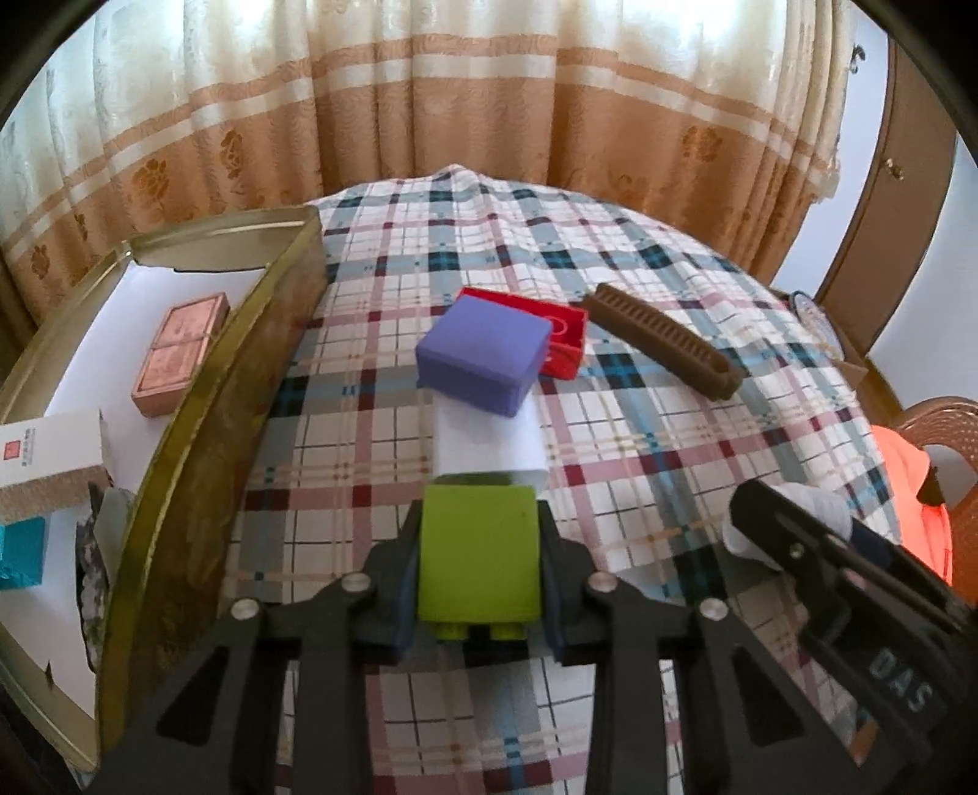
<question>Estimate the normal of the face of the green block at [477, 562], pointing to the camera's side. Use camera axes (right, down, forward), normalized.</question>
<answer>[0.05, -0.52, -0.85]</answer>
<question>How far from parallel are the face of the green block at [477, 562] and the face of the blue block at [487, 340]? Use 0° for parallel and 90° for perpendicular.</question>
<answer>7 degrees.</answer>
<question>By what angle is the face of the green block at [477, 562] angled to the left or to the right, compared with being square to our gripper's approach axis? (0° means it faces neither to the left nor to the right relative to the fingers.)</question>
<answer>1 degree to the right.</answer>
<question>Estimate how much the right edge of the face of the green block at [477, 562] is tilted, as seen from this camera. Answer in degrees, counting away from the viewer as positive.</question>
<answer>1</answer>
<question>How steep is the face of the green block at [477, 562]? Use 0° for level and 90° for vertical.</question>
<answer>8 degrees.</answer>
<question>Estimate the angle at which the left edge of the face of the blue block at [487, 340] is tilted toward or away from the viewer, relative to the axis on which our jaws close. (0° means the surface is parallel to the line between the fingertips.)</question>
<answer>1 degree toward the viewer.</answer>
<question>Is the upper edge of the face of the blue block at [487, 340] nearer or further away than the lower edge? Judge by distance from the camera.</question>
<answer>Further away.</answer>
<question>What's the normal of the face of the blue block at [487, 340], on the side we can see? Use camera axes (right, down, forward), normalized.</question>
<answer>[0.05, -0.62, -0.78]</answer>
